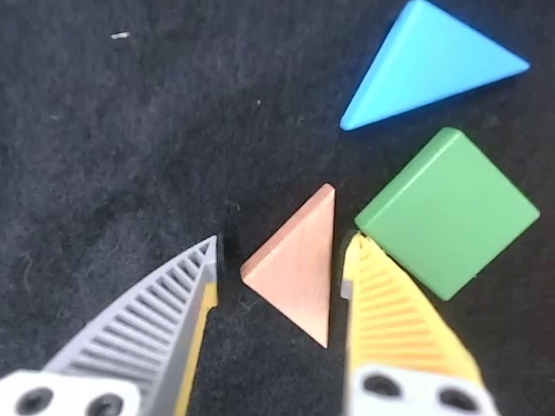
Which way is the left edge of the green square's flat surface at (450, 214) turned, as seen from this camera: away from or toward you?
Toward.

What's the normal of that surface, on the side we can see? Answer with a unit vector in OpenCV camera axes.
[0.10, 0.33, -0.94]

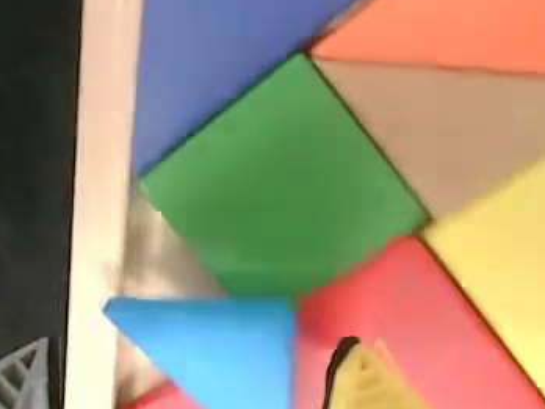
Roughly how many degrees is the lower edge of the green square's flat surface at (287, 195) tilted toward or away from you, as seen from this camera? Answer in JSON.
{"direction": "away", "degrees": 16}

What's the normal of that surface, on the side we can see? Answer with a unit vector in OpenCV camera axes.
[0.03, 0.29, -0.96]

